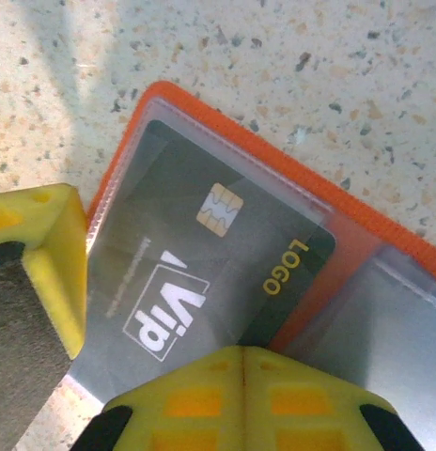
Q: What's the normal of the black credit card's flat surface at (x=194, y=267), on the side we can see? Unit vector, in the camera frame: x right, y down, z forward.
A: x=-0.42, y=0.15, z=-0.90
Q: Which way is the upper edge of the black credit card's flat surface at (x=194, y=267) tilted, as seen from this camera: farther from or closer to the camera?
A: closer
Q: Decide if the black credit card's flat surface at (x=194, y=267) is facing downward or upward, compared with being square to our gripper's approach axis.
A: up
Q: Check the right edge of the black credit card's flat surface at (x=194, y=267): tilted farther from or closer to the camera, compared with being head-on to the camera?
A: closer
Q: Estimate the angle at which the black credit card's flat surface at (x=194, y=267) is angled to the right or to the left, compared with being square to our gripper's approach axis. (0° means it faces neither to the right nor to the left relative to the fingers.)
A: left by 22 deg
